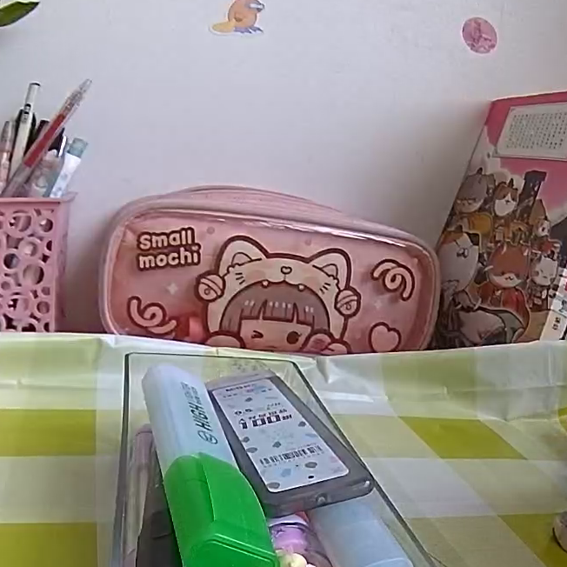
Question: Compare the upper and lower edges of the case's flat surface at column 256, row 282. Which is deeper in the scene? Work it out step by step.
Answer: Normal (right, down, forward): (0.23, 0.17, -0.96)
Result: the lower edge

